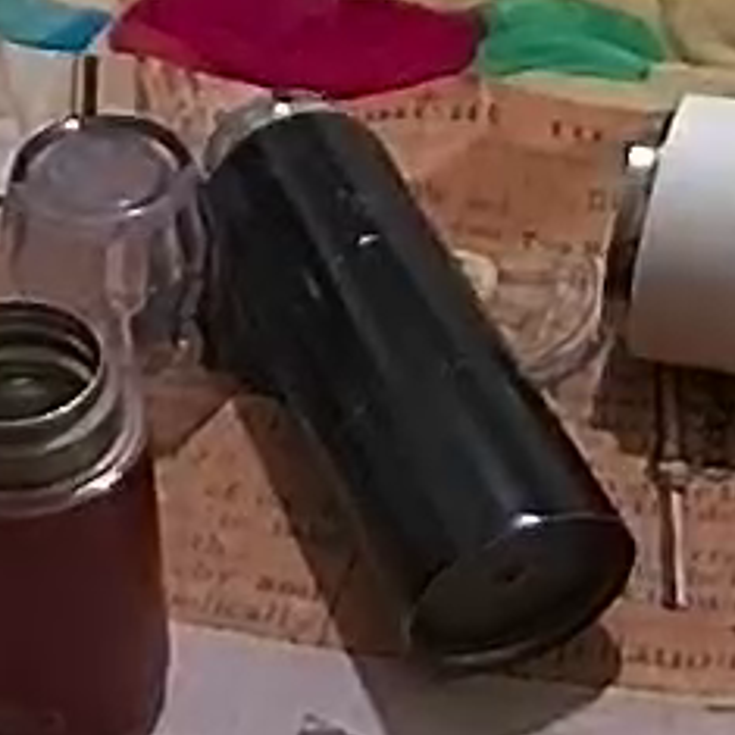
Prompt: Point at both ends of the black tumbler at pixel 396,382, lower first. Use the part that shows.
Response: 555,643 and 240,115

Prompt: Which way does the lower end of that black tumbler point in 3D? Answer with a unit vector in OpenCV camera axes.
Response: x=0.36, y=0.65, z=-0.66

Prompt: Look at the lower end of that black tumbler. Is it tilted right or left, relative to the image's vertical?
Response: right

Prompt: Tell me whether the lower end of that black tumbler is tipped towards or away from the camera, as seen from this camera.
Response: towards the camera

